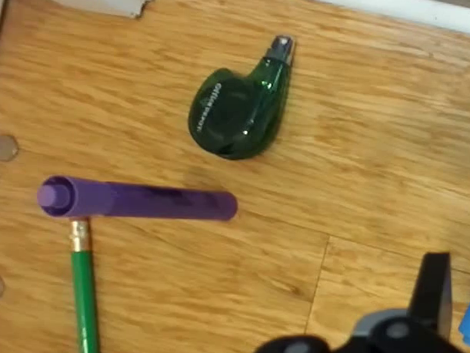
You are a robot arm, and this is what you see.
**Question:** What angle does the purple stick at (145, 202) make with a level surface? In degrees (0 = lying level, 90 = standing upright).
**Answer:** 89 degrees.

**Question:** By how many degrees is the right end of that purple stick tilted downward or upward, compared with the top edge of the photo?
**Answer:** Down by 3 degrees.

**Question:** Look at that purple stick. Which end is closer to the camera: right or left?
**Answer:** Left.

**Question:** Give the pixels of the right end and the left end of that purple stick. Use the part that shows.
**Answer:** (237, 207) and (37, 195)

